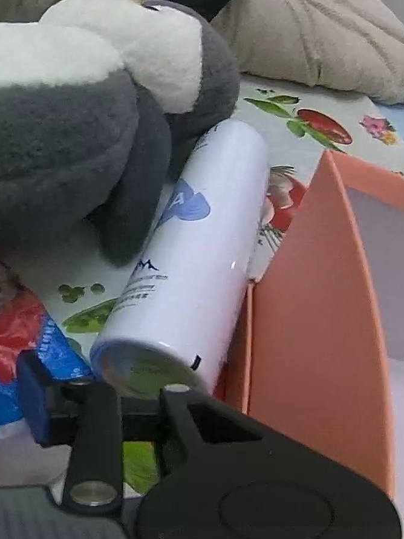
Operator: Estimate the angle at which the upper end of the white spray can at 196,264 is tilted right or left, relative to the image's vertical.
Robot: 20° right
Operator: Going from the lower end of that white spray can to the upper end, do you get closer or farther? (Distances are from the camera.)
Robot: farther
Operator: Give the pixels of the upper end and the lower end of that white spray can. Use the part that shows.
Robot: 240,121 and 136,401
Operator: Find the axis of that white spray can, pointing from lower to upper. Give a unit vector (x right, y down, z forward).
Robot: x=0.26, y=-0.69, z=0.68
